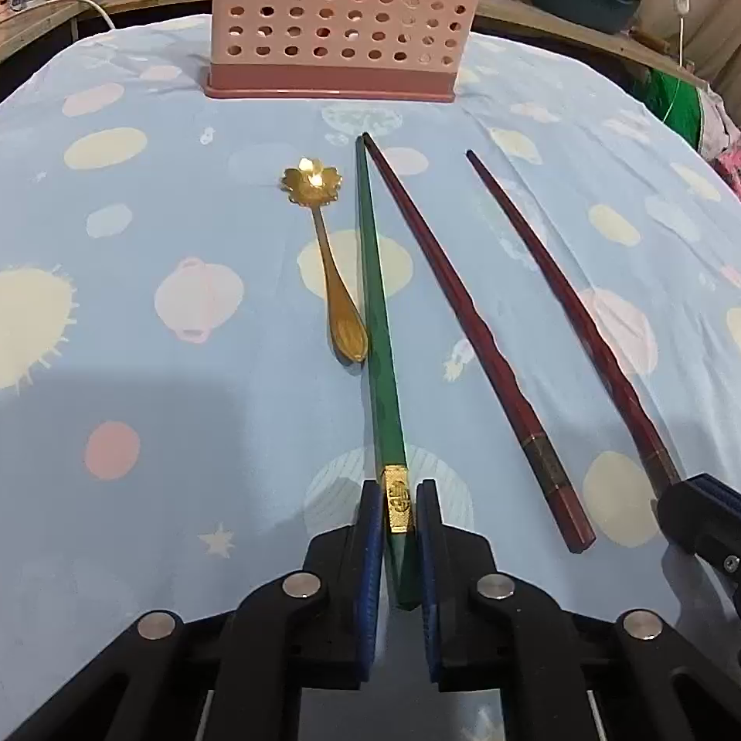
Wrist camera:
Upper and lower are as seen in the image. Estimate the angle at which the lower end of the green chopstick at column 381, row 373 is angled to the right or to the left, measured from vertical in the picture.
6 degrees to the right

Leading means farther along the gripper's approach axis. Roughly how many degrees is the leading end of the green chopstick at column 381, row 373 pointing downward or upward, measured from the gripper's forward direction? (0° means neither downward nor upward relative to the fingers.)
38 degrees upward

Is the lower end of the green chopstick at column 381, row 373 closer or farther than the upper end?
Closer

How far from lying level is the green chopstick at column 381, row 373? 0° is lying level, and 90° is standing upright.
2 degrees

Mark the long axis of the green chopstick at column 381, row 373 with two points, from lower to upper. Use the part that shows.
column 408, row 609 and column 358, row 137

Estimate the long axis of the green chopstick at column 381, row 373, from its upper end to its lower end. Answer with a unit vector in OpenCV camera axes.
(0.07, 0.80, -0.60)

